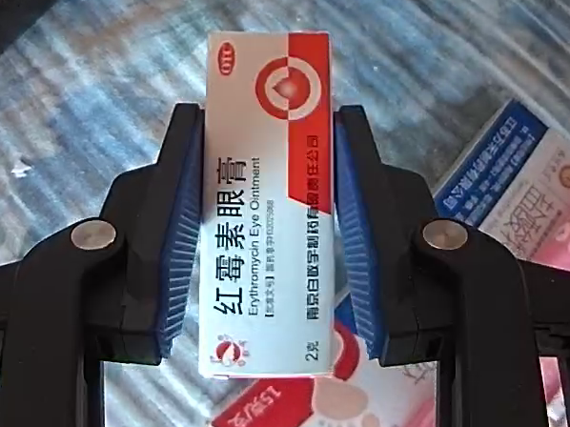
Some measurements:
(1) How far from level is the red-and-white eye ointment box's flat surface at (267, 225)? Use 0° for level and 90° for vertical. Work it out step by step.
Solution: Normal (right, down, forward): (0.05, 0.01, -1.00)
Up: (0.12, -0.21, -0.97)
Result: 13°.
